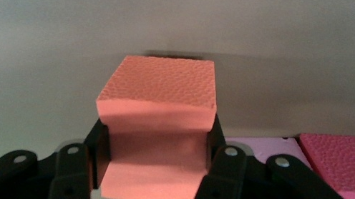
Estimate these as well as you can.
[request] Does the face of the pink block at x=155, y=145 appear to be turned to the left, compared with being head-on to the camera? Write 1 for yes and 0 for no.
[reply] 1
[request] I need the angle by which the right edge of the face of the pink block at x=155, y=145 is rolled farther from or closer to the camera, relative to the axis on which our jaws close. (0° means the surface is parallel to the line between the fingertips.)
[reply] 5° closer
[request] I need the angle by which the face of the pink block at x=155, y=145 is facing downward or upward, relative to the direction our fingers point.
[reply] 11° down
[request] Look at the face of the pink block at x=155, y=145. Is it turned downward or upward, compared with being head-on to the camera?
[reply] down
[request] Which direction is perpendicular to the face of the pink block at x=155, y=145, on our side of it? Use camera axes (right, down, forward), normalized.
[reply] (-0.09, 0.50, -0.86)
